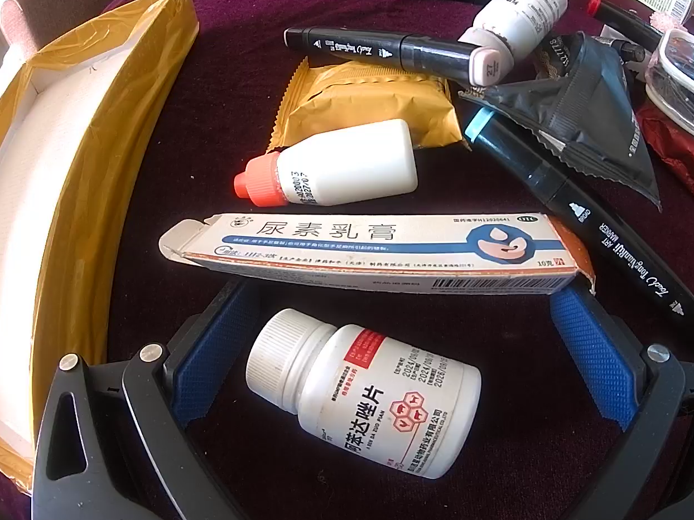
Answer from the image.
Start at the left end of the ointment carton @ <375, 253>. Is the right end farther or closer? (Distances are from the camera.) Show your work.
Ends: right <592, 250>; left <159, 236>
Axis, left to right (right, down, forward): [0.97, 0.04, -0.24]
Result: Closer.

